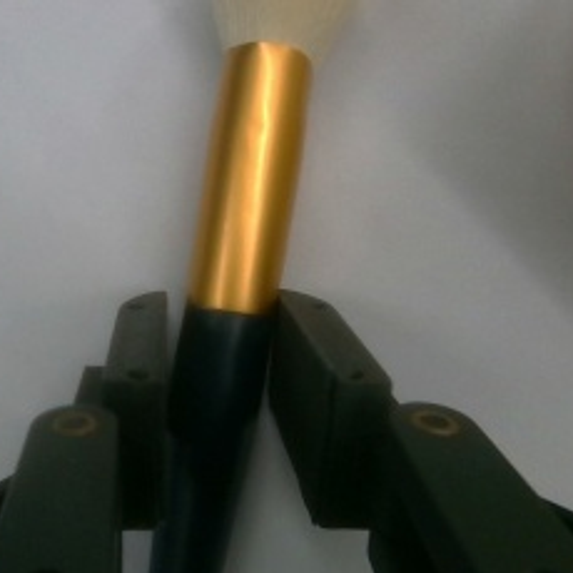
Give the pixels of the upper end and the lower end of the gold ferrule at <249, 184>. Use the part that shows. <270, 44> and <230, 311>
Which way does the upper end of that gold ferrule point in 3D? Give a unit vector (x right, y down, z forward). [0.15, -0.99, -0.03]
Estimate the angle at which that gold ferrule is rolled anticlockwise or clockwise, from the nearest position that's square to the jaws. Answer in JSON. {"direction": "clockwise", "degrees": 8}
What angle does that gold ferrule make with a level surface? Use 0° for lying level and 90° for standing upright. 6 deg.
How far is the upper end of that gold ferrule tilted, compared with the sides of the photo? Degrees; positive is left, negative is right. -9
